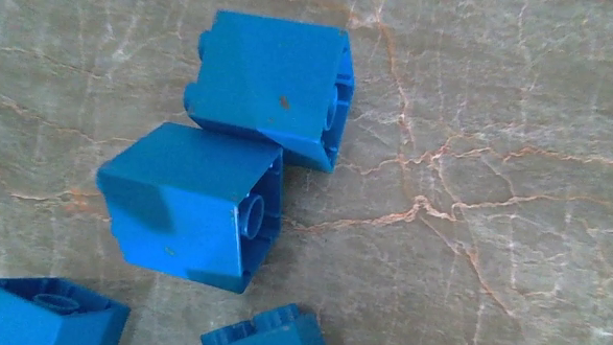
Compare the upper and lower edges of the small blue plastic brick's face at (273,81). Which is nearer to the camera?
Lower.

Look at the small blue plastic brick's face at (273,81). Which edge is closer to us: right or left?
Right.

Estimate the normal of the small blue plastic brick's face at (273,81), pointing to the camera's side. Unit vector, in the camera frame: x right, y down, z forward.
(-0.17, -0.25, -0.95)

